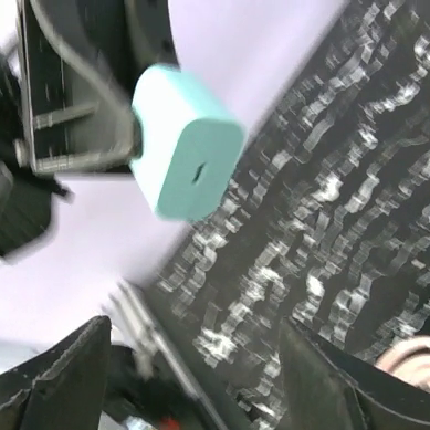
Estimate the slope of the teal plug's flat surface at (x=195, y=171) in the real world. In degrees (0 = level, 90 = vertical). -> 82 degrees
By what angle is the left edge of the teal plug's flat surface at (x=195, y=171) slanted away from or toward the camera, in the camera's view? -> Toward by 23 degrees
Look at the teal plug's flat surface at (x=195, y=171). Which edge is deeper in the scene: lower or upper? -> Lower
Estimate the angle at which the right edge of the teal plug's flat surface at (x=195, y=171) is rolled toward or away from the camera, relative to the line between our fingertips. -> Away by 19 degrees
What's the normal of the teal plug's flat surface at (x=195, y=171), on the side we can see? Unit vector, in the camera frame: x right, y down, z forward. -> x=0.36, y=0.60, z=-0.71
